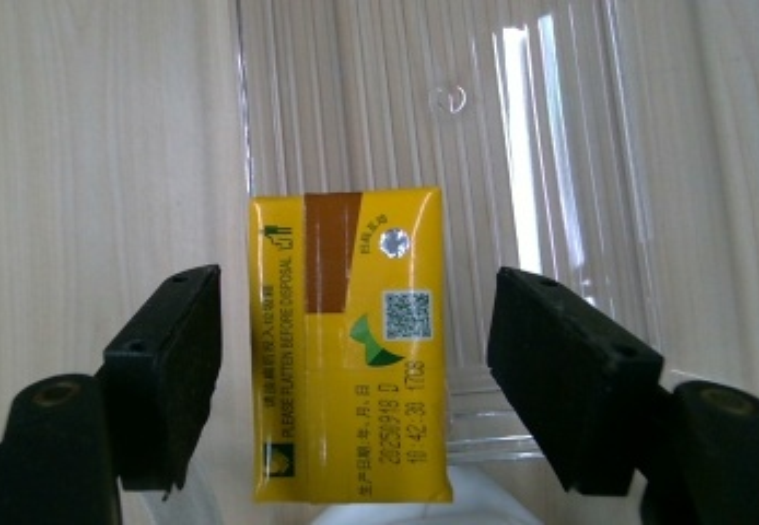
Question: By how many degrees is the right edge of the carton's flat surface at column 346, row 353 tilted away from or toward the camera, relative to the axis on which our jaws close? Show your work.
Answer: Normal (right, down, forward): (0.05, -0.07, -1.00)
Line between the fingertips: (0.99, 0.01, 0.15)
Result: Toward by 6 degrees

